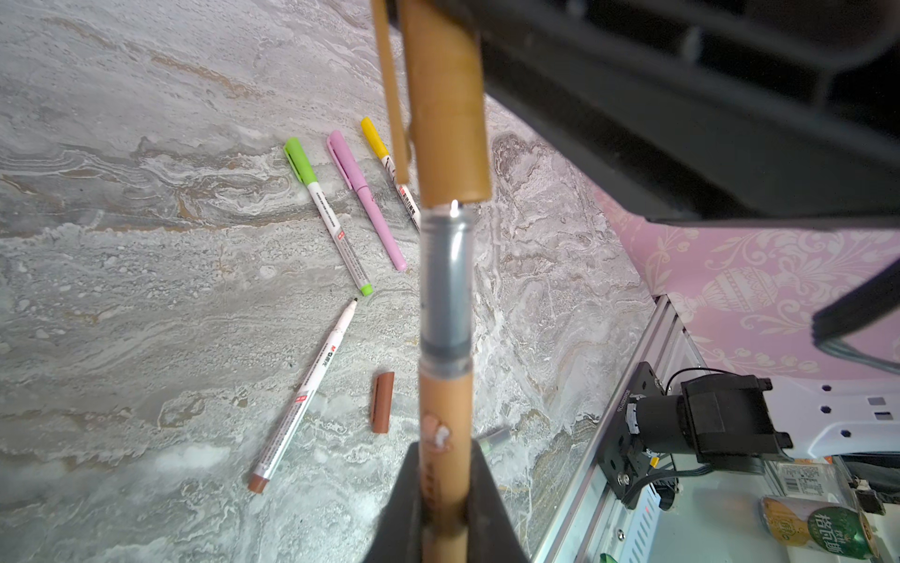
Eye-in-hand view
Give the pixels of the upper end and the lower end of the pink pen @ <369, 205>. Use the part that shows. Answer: <329, 133> and <404, 269>
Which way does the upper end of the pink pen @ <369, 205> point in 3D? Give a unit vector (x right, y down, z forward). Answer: x=-0.51, y=-0.86, z=-0.01
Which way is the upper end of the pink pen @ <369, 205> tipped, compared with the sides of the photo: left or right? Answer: left
